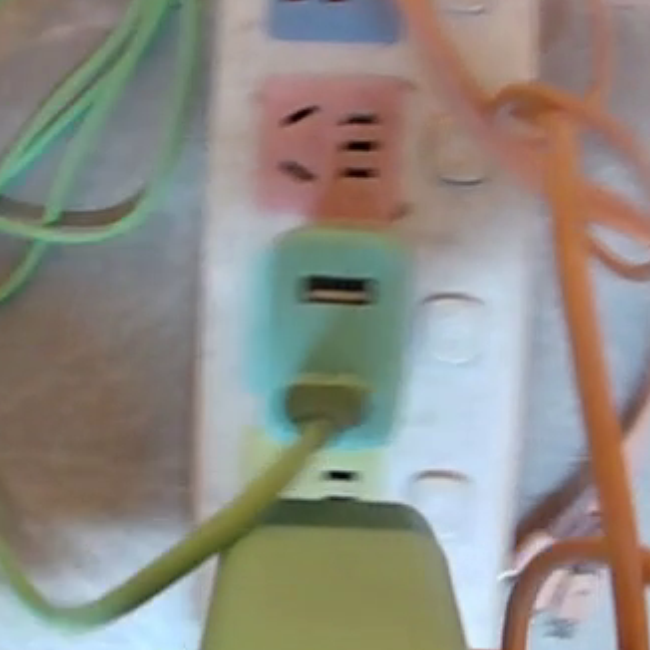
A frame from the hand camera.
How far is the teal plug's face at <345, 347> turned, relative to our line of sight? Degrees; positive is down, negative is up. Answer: 4
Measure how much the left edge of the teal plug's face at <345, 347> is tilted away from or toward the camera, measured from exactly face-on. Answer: Away from the camera by 2°.
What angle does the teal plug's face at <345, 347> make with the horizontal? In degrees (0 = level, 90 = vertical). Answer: 1°.
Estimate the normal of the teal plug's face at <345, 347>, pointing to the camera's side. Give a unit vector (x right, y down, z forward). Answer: x=-0.06, y=0.04, z=-1.00
